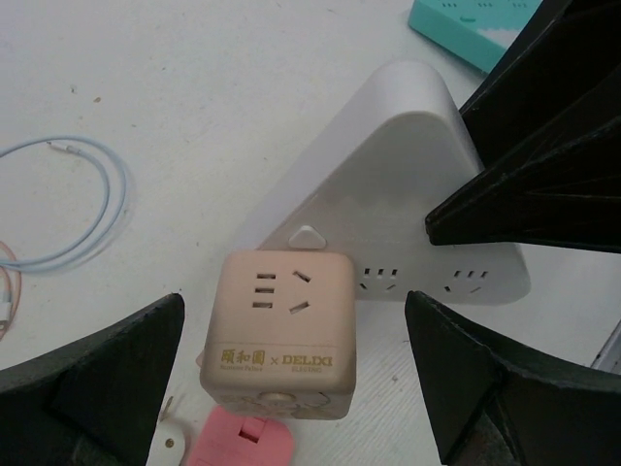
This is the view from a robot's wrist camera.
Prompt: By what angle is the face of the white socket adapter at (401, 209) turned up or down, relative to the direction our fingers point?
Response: down by 2 deg

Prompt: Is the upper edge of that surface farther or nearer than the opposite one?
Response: nearer

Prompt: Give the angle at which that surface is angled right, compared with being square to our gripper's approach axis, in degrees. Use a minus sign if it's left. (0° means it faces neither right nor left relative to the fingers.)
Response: 0

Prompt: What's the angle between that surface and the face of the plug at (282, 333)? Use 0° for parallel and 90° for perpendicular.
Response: 85 deg

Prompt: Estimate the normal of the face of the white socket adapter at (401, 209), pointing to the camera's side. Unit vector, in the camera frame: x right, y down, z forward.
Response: (-0.01, 0.76, -0.65)

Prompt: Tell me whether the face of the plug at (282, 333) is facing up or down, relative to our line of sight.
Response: up

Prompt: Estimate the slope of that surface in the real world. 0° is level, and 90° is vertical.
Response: 16 deg

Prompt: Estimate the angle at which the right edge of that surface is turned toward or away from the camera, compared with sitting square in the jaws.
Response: toward by 2 deg

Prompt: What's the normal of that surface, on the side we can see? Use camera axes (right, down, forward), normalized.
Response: (-0.03, -0.58, -0.82)

